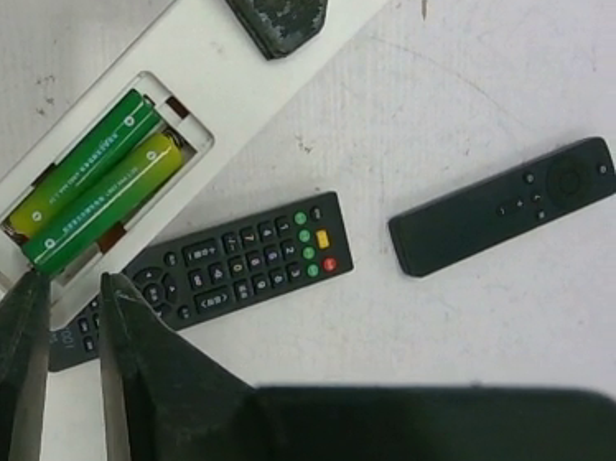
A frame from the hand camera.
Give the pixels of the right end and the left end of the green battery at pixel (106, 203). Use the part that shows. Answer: (179, 141) and (34, 265)
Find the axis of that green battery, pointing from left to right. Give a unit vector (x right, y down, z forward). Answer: x=0.73, y=-0.65, z=0.19
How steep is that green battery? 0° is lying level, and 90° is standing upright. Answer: 9°
